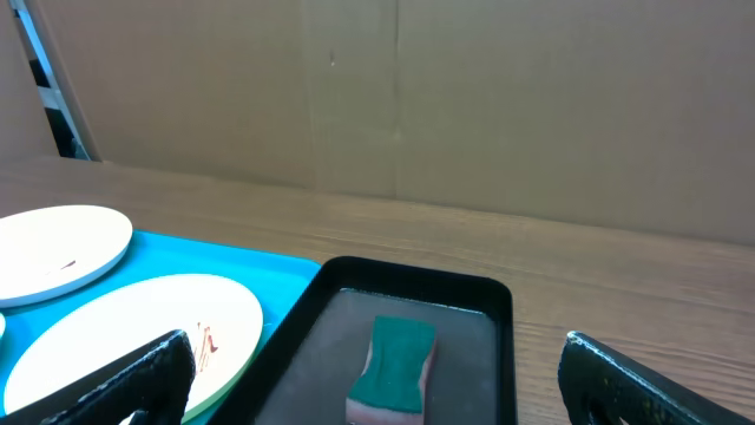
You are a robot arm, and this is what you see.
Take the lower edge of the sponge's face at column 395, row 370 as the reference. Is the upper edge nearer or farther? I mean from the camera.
farther
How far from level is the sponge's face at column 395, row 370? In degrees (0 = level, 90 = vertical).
1°
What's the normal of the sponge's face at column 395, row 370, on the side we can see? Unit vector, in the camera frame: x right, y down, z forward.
[-0.01, -0.91, -0.42]
